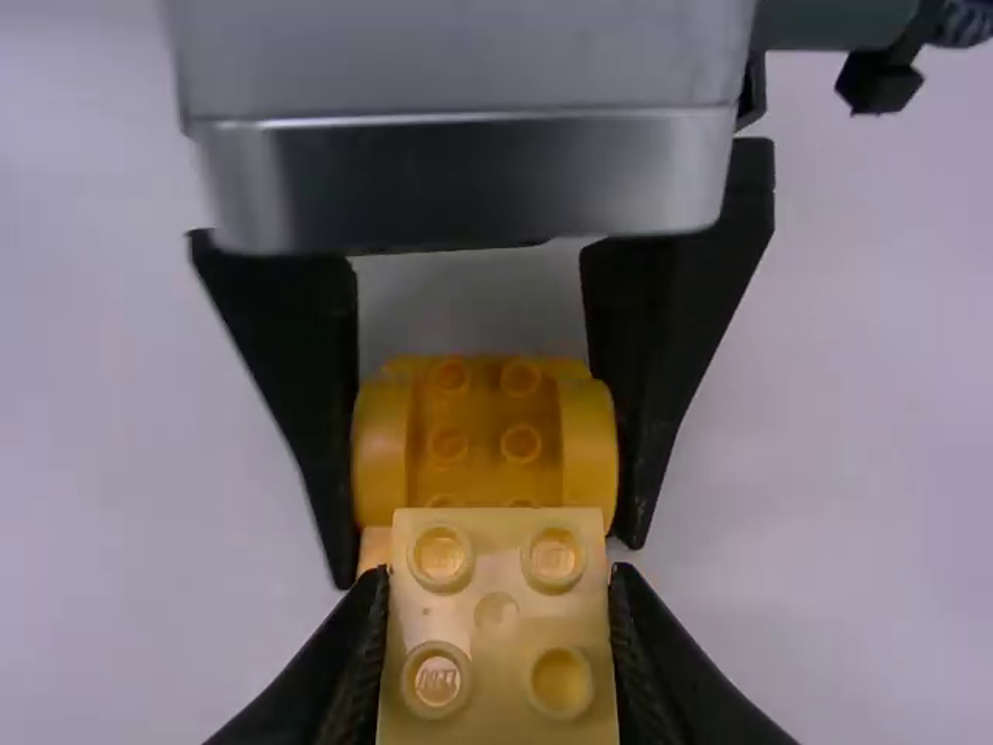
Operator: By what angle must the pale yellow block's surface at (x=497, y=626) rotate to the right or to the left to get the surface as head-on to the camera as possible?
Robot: turn it 2 deg to the right
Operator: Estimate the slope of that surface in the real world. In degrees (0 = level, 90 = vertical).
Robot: 5 deg
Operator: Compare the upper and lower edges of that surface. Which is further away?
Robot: the upper edge
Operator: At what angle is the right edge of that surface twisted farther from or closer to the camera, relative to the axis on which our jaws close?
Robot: 1 deg closer to the camera
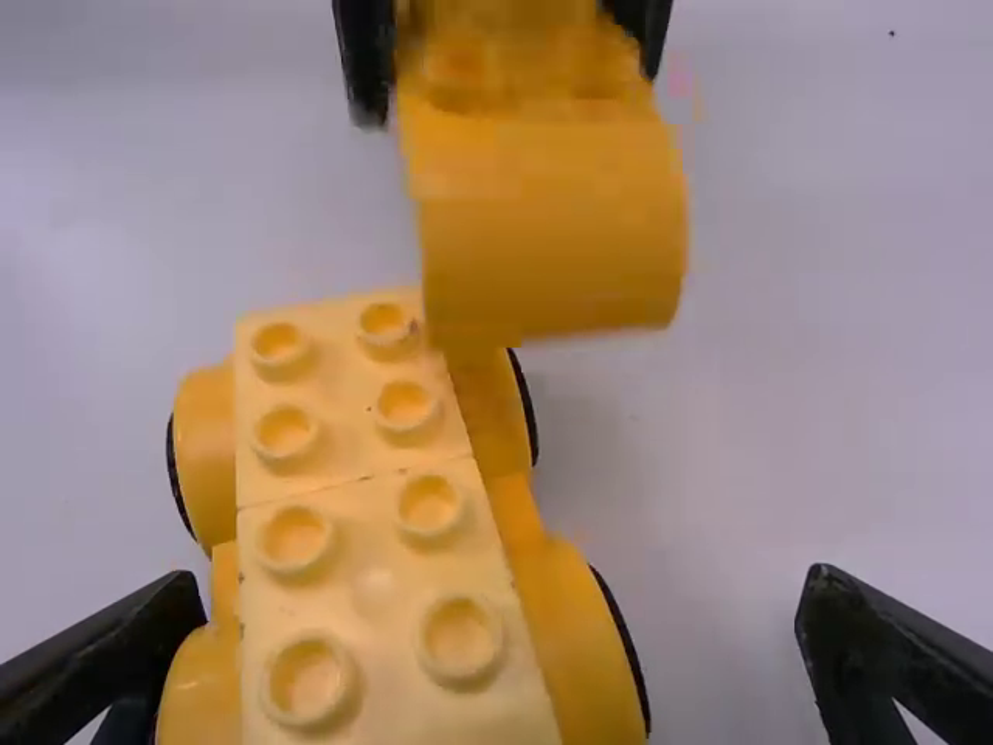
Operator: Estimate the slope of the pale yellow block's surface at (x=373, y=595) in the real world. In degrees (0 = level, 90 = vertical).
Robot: 2 deg
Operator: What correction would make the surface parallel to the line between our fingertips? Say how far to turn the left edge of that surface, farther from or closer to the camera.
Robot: turn it 2 deg farther from the camera
